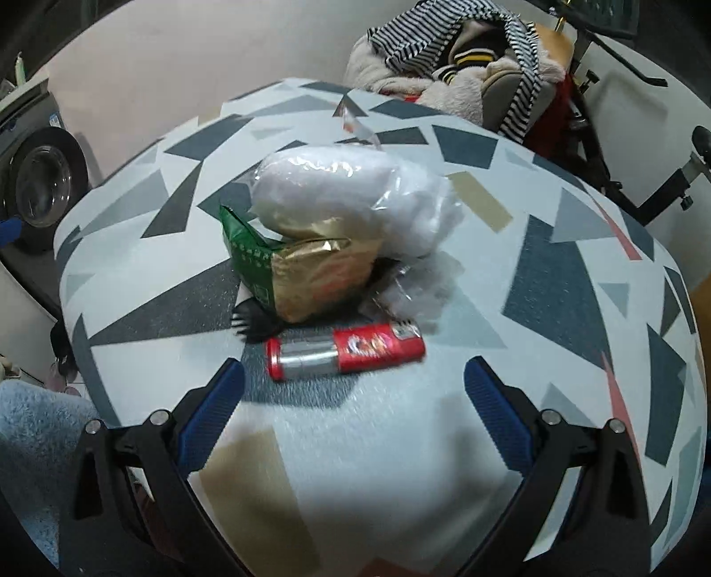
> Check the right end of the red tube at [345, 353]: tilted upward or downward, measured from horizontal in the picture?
up
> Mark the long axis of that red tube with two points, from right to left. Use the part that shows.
[424, 338] and [265, 364]
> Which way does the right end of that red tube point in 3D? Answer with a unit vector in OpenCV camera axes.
(0.98, -0.15, 0.09)
